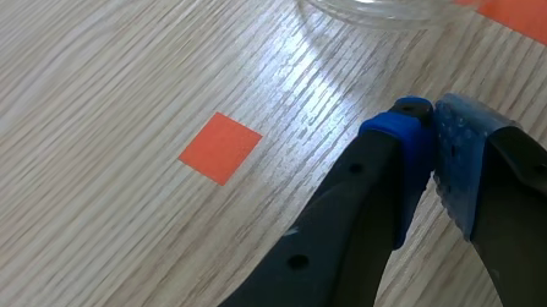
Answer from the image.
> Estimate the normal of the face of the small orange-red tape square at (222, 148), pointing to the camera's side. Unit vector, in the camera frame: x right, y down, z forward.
x=-0.30, y=-0.37, z=-0.88
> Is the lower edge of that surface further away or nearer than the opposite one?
Nearer
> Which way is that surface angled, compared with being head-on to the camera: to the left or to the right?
Left
